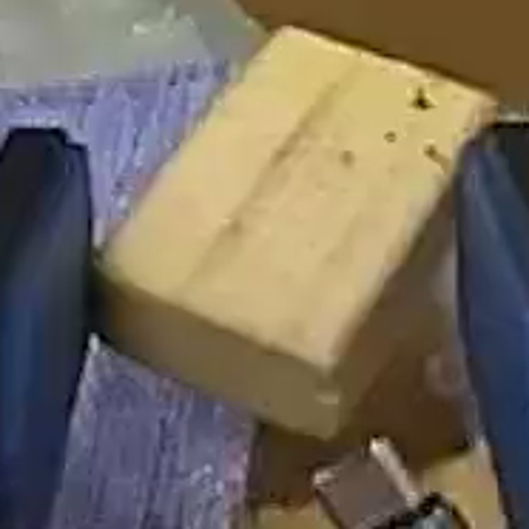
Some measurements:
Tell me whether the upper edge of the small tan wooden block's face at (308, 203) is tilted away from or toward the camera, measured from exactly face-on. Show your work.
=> Normal (right, down, forward): x=-0.03, y=-0.61, z=-0.79
Result: away from the camera
